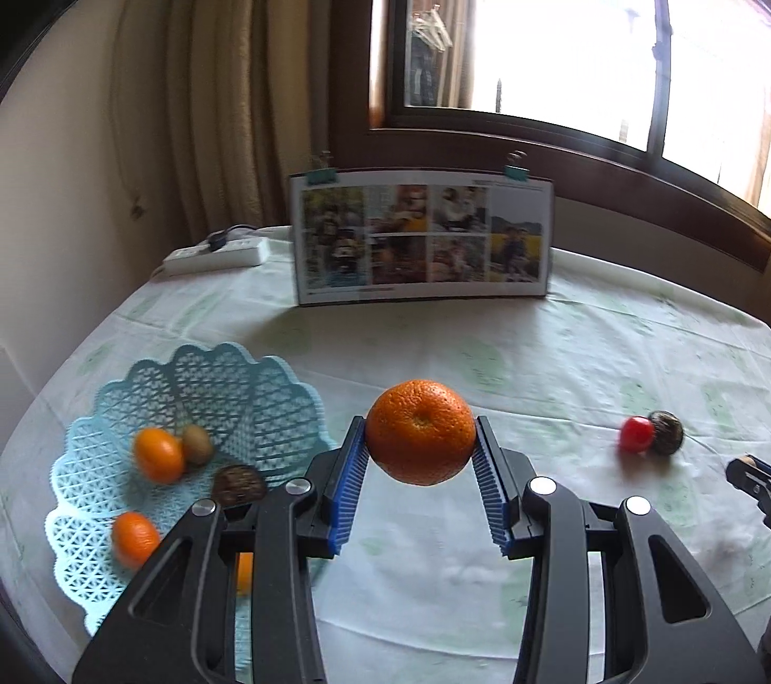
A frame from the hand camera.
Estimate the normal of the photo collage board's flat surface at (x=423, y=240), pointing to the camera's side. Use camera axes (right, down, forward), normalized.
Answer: (0.04, 0.36, -0.93)
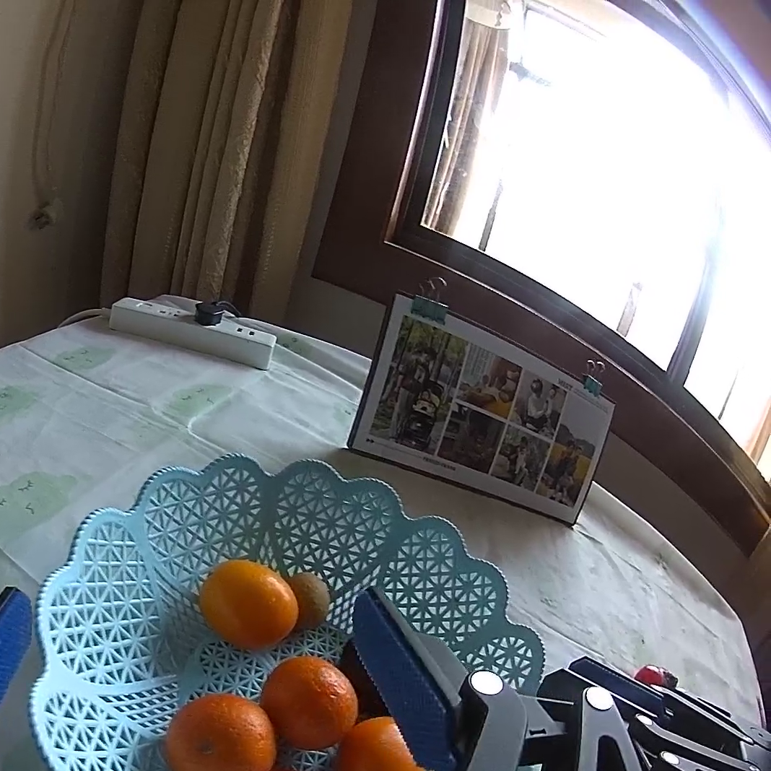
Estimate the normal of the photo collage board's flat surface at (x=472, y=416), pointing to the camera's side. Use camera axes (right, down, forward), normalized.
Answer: (0.29, 0.10, -0.95)
